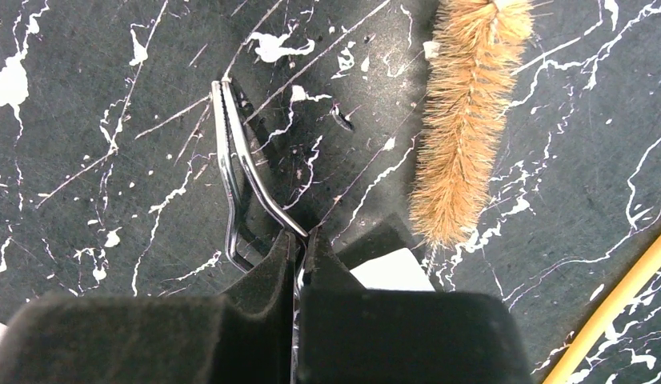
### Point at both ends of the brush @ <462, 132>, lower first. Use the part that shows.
<440, 247> and <487, 0>

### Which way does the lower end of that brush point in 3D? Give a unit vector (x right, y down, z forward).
x=0.00, y=0.88, z=0.47

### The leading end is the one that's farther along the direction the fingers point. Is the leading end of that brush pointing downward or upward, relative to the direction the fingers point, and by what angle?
69° up

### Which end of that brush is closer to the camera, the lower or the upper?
upper

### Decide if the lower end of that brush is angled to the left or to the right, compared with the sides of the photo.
left

